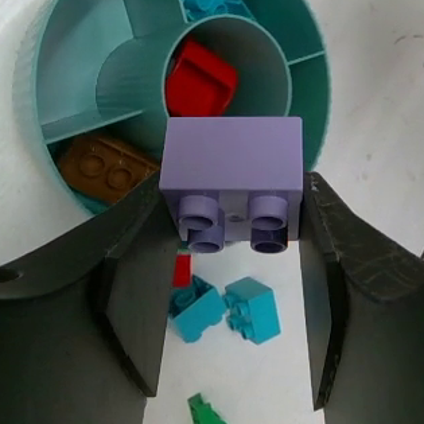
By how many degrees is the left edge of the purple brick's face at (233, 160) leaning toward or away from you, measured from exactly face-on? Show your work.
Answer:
Normal (right, down, forward): (-0.12, -0.36, -0.93)
Result: Away by 5 degrees.
